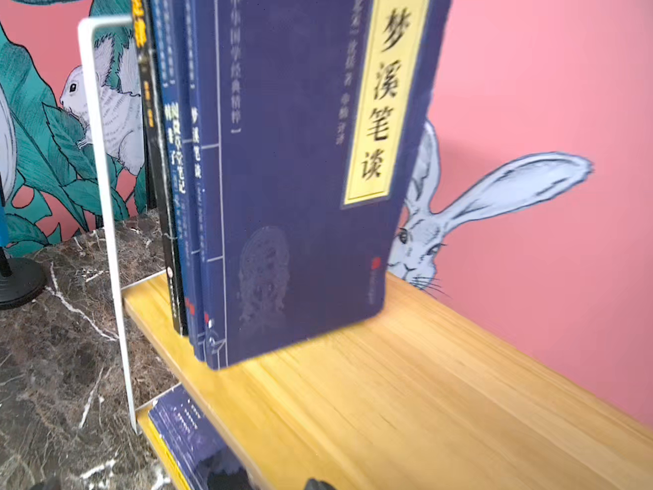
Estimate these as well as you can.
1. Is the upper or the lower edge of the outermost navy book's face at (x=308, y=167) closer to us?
upper
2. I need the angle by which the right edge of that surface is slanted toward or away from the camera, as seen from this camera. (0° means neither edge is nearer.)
38° away
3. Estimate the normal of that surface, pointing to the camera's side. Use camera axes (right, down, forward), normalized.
(0.64, 0.31, -0.71)
